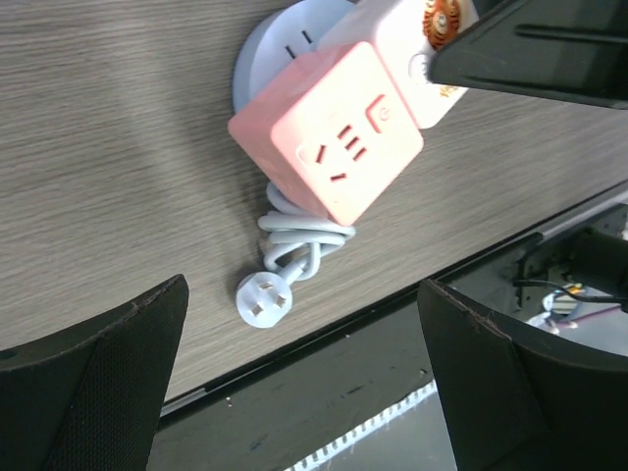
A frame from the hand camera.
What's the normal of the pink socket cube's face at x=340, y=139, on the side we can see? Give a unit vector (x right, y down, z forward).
x=0.45, y=0.28, z=-0.85
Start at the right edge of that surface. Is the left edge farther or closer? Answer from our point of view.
Closer.
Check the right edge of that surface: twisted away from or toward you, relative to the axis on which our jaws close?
Away from me.
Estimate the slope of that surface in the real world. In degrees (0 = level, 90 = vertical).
2 degrees.
